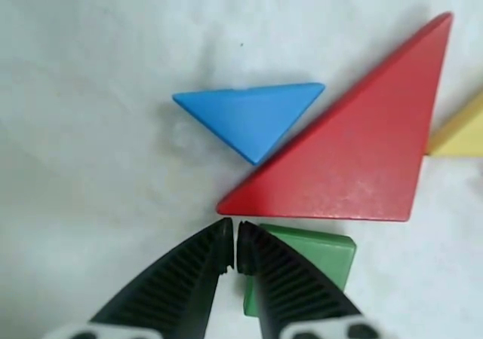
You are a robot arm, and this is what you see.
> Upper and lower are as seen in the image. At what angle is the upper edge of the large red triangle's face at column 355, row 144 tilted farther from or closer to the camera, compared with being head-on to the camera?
closer to the camera by 12°
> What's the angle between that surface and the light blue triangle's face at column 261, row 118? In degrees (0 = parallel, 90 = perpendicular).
7°
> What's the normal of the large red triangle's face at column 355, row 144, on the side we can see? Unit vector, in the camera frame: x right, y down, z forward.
(0.04, 0.26, -0.96)
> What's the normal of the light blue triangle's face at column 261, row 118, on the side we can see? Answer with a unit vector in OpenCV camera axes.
(0.15, 0.30, -0.94)
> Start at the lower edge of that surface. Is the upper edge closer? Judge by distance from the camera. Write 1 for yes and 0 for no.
1
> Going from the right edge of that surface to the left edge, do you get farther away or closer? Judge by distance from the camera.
closer
